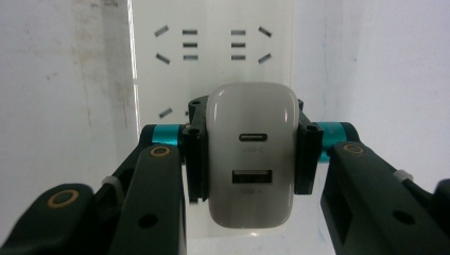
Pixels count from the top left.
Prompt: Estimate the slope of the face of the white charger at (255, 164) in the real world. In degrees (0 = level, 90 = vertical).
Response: 6°

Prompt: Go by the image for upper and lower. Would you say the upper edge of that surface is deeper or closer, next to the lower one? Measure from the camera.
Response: Closer

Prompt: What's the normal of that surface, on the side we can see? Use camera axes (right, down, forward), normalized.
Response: [-0.01, 0.19, -0.98]

